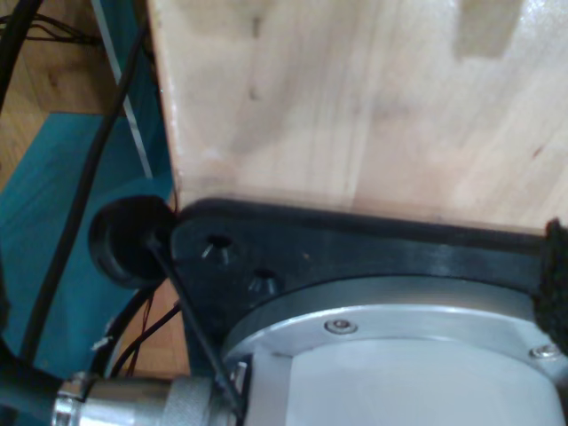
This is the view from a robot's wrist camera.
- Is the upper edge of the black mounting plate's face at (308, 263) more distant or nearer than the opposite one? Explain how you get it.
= Normal (right, down, forward): (-0.11, 0.73, -0.68)
Result: Nearer.
